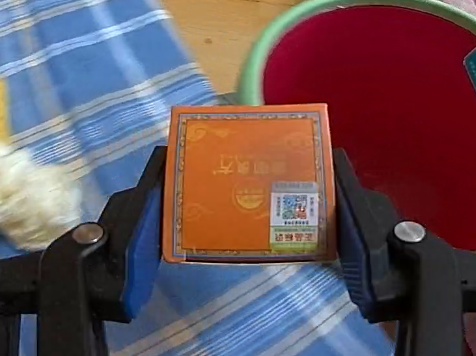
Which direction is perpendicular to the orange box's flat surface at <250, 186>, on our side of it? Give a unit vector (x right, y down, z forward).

(-0.06, -0.17, -0.98)

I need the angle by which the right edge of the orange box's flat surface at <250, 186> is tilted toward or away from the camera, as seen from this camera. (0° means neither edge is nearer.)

2° toward

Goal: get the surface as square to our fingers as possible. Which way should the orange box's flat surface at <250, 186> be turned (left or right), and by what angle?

turn it 3° right

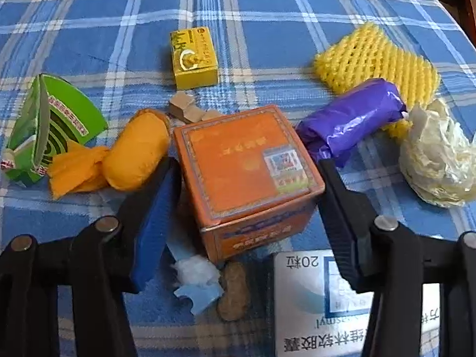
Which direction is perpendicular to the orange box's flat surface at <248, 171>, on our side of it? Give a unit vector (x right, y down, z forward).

(0.01, -0.46, -0.89)

